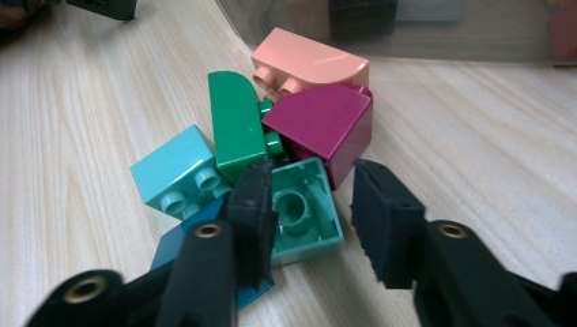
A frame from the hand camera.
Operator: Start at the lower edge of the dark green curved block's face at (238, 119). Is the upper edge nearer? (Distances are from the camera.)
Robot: No.
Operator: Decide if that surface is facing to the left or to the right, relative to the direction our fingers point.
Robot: Left.
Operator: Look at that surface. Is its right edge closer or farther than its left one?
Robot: Closer.
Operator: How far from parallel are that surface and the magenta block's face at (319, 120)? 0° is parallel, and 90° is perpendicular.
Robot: 2 degrees.
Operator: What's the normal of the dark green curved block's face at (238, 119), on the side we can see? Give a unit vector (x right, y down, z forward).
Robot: x=-0.20, y=-0.40, z=-0.89
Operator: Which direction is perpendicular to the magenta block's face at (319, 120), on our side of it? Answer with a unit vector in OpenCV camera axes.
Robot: x=-0.22, y=-0.42, z=-0.88
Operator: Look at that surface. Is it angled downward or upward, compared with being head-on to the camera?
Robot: Up.
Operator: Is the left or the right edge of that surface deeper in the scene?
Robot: Left.
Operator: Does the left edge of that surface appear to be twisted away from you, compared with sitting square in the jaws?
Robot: Yes.
